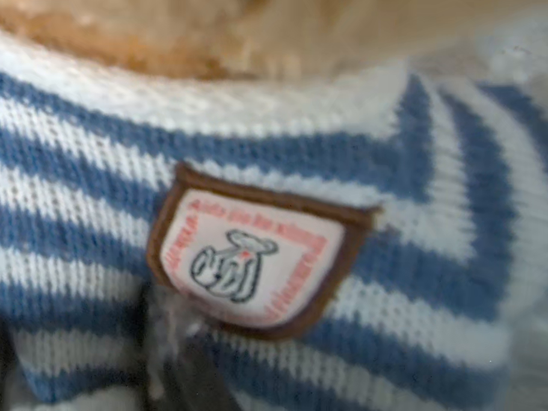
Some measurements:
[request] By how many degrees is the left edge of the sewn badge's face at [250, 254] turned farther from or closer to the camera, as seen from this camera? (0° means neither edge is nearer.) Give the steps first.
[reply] Normal (right, down, forward): (0.24, 0.59, -0.77)
Result: closer by 14 degrees
